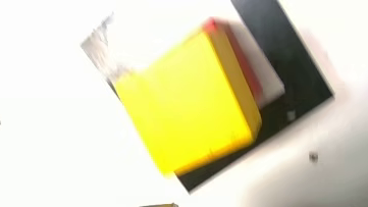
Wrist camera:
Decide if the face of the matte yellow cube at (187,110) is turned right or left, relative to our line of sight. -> left
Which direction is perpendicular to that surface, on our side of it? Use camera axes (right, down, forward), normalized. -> [-0.26, 0.15, -0.95]
